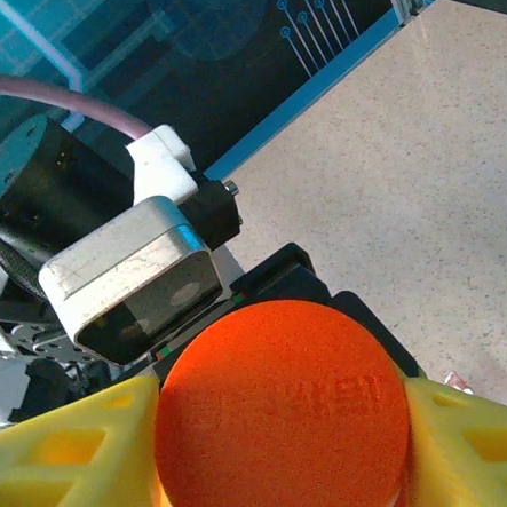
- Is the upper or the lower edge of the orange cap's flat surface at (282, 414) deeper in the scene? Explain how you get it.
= Normal (right, down, forward): [-0.06, -0.54, -0.84]
Result: Upper
